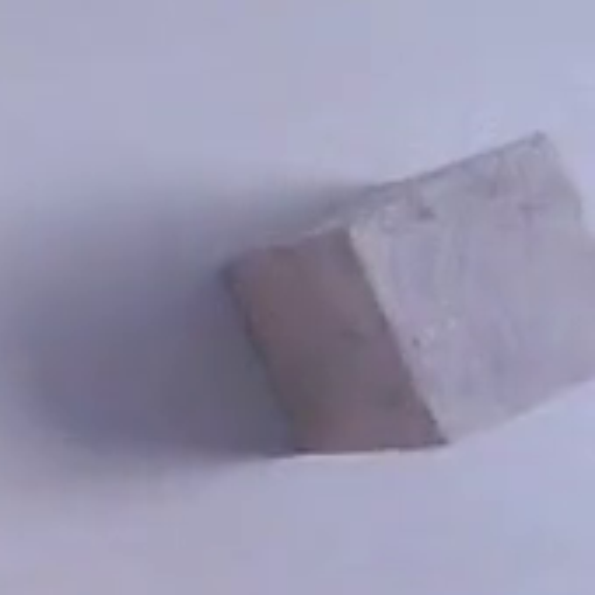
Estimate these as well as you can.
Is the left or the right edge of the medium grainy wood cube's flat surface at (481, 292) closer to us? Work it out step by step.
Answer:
Normal (right, down, forward): [0.48, -0.16, -0.86]
Result: Left.
